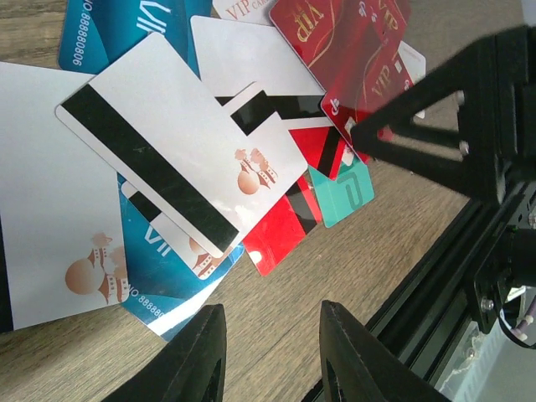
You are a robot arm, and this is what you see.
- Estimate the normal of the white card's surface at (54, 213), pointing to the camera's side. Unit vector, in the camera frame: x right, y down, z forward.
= x=0.60, y=-0.03, z=-0.80
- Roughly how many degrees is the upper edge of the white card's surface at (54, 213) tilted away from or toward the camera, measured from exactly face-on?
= 0 deg
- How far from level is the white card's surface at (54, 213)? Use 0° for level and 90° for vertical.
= 1 deg
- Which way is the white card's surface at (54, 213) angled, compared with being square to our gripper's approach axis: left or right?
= Right
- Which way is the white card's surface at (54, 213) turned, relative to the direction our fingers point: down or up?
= Up
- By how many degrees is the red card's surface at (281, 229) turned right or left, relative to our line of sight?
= 41 deg right
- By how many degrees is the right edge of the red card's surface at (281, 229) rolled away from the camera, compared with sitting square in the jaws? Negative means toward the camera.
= 40
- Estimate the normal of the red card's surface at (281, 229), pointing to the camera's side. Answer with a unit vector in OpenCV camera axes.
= x=0.62, y=0.00, z=-0.78
